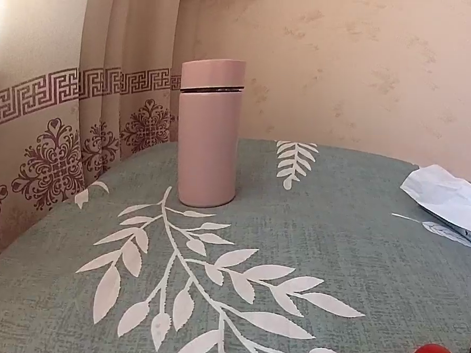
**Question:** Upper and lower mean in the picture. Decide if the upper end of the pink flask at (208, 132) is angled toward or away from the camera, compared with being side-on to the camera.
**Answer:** Toward

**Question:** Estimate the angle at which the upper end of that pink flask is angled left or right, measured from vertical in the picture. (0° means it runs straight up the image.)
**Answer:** 6 degrees right

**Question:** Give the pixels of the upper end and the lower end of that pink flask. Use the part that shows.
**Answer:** (219, 58) and (202, 208)

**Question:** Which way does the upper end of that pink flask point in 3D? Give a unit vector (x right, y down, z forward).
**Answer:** (0.08, -0.95, -0.30)

